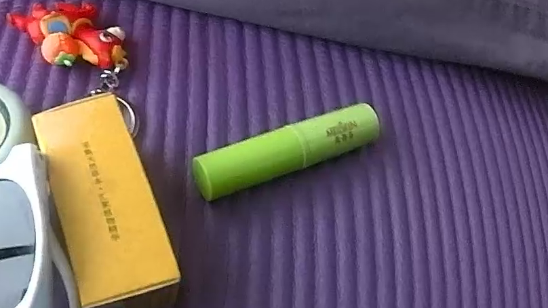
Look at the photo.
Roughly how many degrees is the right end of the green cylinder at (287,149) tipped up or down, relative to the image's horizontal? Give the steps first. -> Ends: right (377,115); left (196,183)
Result: 21° up
